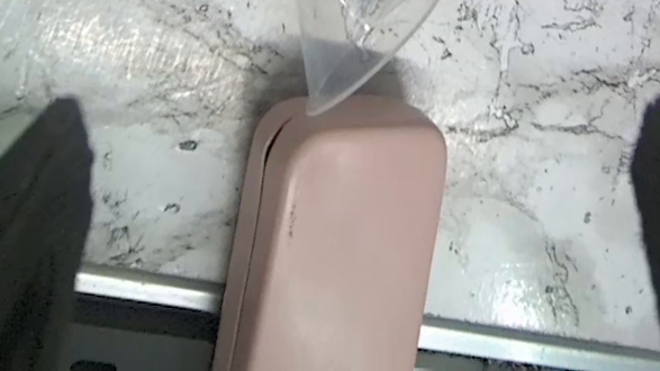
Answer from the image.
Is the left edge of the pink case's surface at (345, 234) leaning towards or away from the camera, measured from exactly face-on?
Towards.
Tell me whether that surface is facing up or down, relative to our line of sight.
Down.
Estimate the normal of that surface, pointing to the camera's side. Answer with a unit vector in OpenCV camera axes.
x=0.43, y=0.47, z=-0.77
